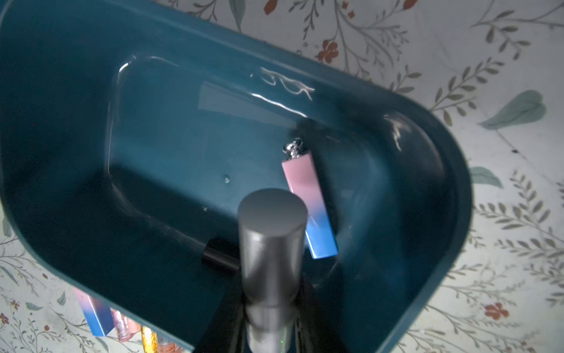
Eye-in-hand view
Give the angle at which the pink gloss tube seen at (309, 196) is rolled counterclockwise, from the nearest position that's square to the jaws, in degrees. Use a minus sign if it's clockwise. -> 22
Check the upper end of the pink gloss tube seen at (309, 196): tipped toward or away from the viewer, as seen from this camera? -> toward
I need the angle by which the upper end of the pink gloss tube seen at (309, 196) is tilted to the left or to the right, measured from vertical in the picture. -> 18 degrees left
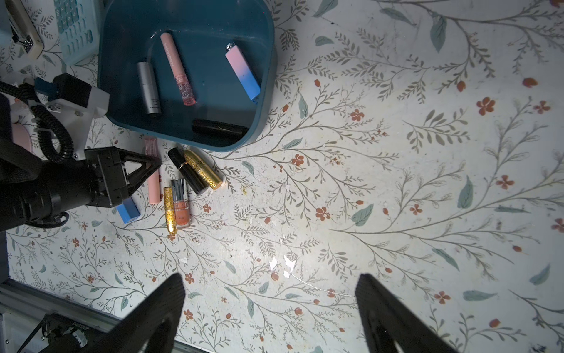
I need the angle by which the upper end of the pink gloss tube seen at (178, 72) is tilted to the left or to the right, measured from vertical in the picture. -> 20 degrees left
